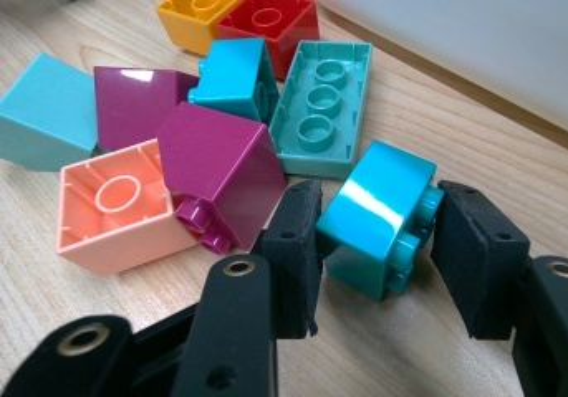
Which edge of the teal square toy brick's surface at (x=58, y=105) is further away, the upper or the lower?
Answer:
The upper edge
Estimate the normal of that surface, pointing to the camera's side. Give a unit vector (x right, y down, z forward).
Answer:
[0.48, -0.32, -0.81]
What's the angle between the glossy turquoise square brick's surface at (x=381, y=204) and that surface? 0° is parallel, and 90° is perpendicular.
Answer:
43 deg
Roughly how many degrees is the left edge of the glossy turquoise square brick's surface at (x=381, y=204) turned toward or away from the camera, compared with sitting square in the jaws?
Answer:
5 deg away from the camera
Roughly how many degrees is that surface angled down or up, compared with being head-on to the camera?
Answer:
30 deg up
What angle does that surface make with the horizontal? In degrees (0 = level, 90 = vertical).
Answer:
1 deg
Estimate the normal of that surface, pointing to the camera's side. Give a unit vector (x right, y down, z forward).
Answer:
[-0.22, -0.52, -0.83]
